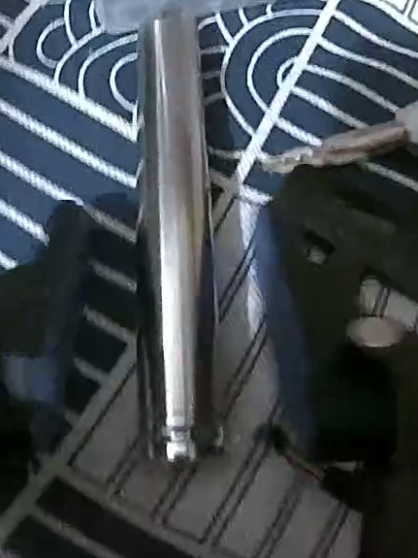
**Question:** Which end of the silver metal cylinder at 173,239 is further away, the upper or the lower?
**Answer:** Upper.

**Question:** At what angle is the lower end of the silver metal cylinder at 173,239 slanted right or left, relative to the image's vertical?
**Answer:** 1 degree right.

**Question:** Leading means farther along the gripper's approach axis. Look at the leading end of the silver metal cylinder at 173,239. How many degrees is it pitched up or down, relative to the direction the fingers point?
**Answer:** 39 degrees up.

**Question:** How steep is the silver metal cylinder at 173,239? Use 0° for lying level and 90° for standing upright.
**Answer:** 4 degrees.

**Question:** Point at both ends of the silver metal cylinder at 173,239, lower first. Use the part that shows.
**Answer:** 176,463 and 170,13

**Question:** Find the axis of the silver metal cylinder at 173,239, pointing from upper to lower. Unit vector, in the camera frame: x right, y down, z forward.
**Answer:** [0.04, 0.96, -0.27]

